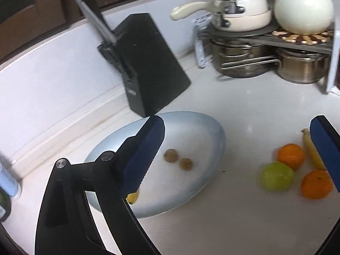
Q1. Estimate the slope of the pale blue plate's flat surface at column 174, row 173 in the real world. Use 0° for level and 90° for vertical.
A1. 2 degrees

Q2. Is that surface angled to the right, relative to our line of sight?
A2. no

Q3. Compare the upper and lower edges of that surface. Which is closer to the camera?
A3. lower

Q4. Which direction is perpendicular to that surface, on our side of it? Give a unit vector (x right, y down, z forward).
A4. (-0.31, -0.70, -0.64)

